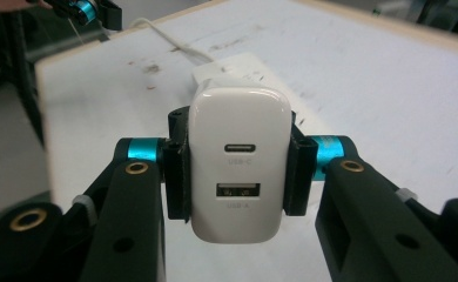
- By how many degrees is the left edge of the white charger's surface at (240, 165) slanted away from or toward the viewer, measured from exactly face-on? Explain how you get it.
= Normal (right, down, forward): (0.05, 0.23, -0.97)
Result: 5° toward
